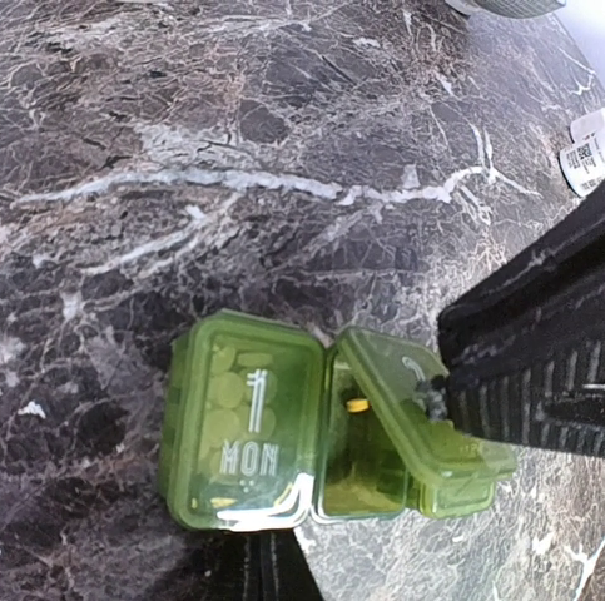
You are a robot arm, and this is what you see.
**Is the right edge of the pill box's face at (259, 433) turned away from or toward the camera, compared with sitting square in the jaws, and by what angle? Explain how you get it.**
Normal (right, down, forward): [0.50, -0.20, -0.84]
Line between the fingertips: [0.99, -0.02, 0.10]
Result: away by 24°

